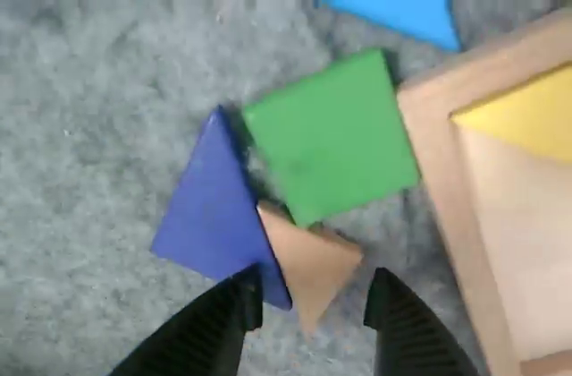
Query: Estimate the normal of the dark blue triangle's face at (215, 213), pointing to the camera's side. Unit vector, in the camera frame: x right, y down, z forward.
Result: [-0.05, 0.42, -0.90]
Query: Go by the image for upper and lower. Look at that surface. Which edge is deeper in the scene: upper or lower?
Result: lower
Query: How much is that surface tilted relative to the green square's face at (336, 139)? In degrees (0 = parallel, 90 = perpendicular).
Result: 2 degrees
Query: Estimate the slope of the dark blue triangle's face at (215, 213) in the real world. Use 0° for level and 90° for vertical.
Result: 2 degrees
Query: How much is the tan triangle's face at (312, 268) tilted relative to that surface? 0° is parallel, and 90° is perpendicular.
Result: 1 degree
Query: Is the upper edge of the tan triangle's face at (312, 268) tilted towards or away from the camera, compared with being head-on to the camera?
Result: towards
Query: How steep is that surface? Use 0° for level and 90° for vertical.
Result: 2 degrees
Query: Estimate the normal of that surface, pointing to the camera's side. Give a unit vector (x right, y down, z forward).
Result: [-0.03, 0.43, -0.90]
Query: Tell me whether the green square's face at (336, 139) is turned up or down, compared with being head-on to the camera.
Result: down
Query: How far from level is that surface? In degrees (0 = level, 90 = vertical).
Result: 1 degree
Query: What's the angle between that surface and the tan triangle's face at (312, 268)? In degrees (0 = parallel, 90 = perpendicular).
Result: 1 degree
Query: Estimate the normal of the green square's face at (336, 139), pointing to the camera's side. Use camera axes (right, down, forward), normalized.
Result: [-0.02, 0.42, -0.91]
